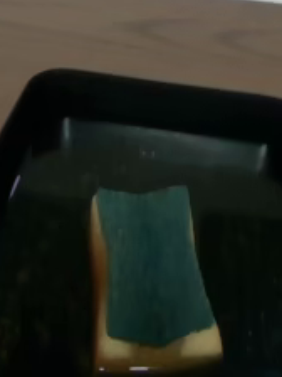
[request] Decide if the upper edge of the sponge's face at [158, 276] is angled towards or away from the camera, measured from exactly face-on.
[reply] away
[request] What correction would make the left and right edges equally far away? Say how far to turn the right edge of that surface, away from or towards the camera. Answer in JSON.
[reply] {"turn": "towards", "degrees": 4}
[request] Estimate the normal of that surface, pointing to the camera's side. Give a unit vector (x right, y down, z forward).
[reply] [0.03, -0.66, -0.75]
